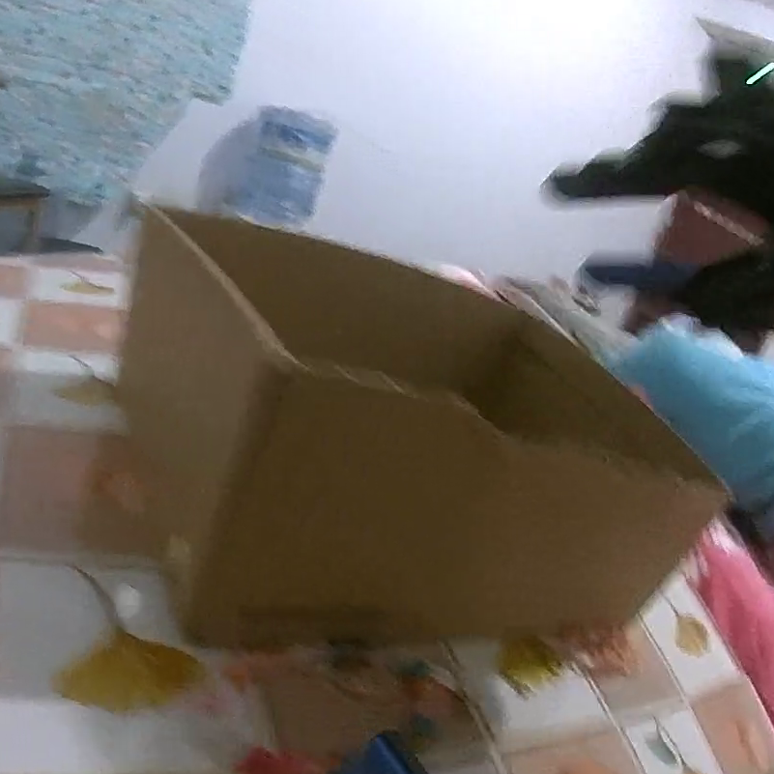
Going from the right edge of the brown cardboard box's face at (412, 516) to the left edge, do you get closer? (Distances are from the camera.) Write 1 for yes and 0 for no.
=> 1
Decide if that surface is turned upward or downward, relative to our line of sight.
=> Downward
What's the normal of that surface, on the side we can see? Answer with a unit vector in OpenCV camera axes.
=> (0.42, 0.48, -0.77)
